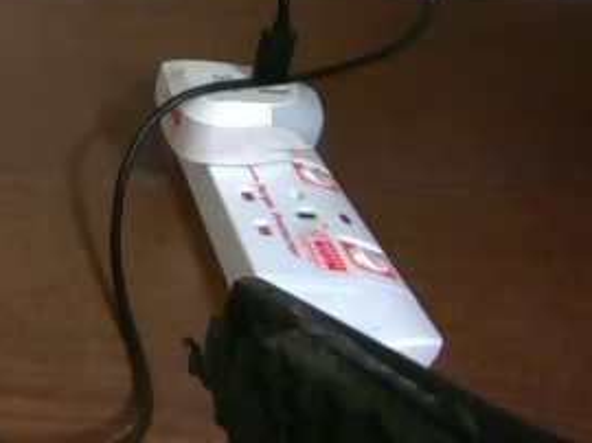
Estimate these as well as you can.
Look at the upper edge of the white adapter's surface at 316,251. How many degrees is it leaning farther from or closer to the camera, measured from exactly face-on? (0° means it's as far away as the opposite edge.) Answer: farther from the camera by 49 degrees
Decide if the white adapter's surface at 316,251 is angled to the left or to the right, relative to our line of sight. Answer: to the right
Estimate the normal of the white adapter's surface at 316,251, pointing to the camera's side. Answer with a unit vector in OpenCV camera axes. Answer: [0.33, -0.73, -0.59]
